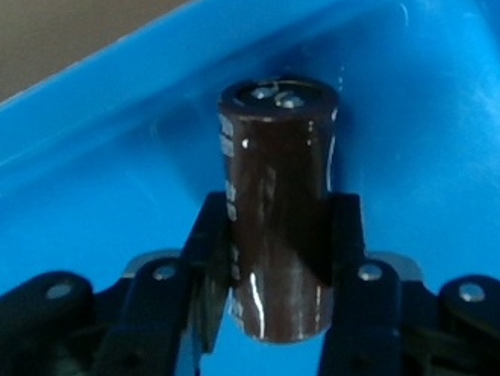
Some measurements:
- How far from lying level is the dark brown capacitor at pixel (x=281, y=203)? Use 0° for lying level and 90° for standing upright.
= 0°
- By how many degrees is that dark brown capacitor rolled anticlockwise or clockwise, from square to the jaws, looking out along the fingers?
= Anticlockwise by 1°
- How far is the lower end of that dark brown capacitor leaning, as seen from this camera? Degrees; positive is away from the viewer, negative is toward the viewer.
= 30
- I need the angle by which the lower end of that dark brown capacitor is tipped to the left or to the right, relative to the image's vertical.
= Right by 3°
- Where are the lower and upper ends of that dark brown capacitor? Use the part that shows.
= (x=288, y=343) and (x=274, y=78)
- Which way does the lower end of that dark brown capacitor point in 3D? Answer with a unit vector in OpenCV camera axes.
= [0.07, 0.89, 0.45]
